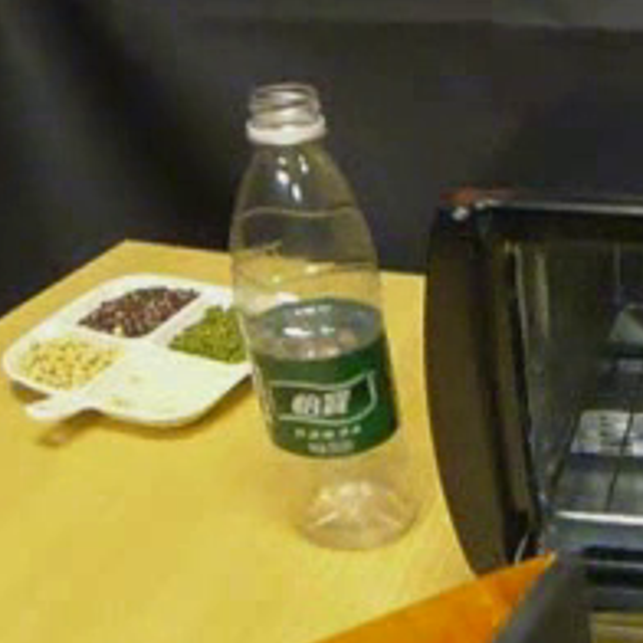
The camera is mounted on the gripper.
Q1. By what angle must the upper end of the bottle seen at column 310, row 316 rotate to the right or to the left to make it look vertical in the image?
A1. Turn it right by 10°.

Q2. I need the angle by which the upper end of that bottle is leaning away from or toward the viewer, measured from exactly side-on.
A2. Toward by 18°.

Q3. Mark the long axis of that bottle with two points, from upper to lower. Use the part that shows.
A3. column 281, row 82 and column 364, row 547

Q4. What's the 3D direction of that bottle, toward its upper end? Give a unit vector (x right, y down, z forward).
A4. [-0.13, -0.94, -0.30]

